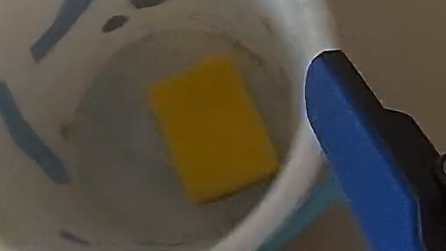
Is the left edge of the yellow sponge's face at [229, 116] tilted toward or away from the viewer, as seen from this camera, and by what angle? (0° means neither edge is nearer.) away by 7°
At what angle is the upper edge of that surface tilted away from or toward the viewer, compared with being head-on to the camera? away by 7°
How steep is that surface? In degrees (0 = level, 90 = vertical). 1°
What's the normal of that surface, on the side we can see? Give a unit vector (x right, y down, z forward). [-0.13, -0.10, -0.99]
